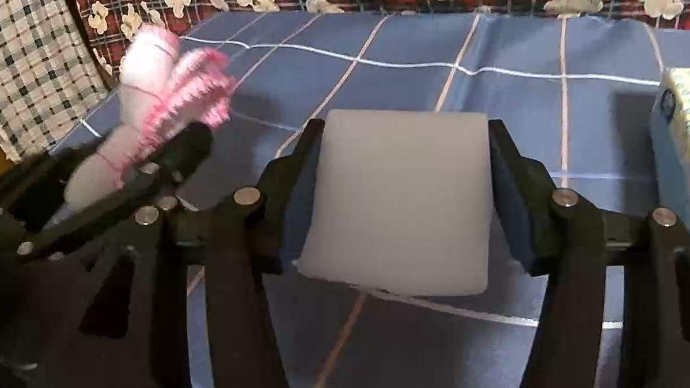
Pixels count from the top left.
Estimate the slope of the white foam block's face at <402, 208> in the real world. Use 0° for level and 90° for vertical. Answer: 24 deg
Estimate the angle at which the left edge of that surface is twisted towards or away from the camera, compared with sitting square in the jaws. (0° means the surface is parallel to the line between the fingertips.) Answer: away by 7 deg
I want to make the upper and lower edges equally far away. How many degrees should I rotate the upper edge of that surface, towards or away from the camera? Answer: turn it towards the camera by 7 deg
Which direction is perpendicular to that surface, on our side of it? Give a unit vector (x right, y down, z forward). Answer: [-0.26, -0.17, -0.95]
